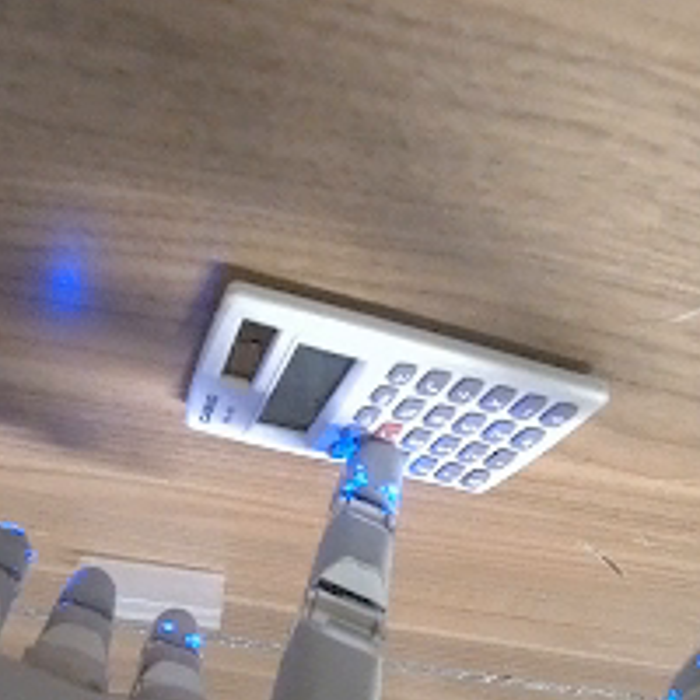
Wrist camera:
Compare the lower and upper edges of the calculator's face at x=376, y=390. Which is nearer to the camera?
upper
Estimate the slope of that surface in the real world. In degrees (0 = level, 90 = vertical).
7°
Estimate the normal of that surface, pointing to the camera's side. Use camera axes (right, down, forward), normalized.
x=-0.02, y=0.77, z=-0.64
